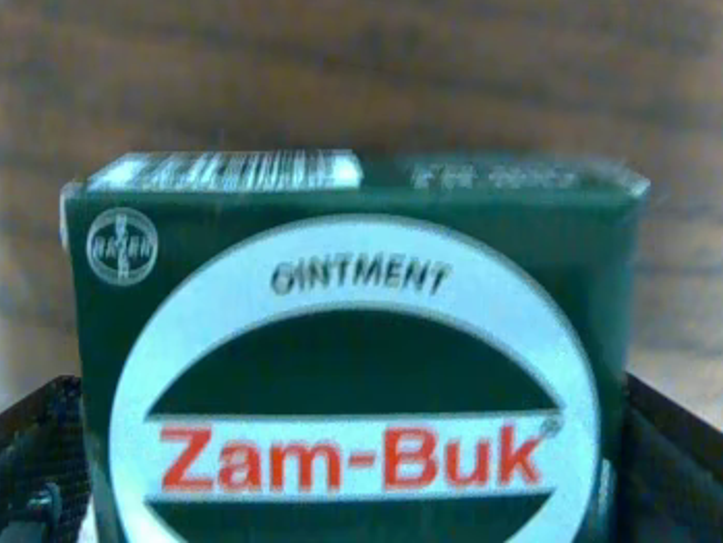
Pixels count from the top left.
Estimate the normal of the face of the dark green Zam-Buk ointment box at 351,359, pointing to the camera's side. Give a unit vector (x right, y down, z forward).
[0.08, 0.29, -0.95]
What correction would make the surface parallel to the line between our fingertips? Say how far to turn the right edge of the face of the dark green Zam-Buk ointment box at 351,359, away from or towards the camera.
turn it 2° towards the camera
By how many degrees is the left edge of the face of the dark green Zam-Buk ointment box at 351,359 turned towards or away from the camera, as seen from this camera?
4° towards the camera
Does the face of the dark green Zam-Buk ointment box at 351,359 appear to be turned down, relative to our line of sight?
yes
